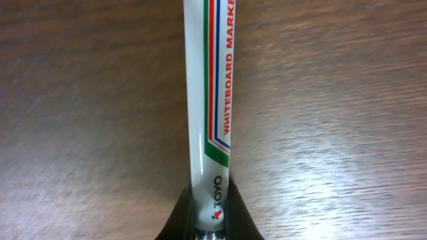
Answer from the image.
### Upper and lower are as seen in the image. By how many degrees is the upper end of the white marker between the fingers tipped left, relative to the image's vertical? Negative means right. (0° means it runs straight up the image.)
0

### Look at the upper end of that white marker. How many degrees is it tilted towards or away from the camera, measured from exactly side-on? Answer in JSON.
{"direction": "towards", "degrees": 19}

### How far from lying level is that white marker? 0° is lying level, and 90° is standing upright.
3 degrees.

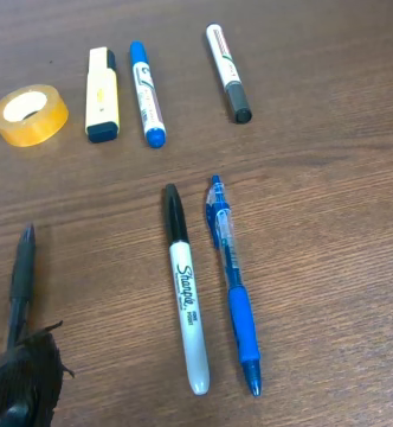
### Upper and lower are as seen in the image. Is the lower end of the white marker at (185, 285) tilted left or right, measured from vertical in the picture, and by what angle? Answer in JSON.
{"direction": "right", "degrees": 9}

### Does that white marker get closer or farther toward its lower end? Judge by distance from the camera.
Closer.

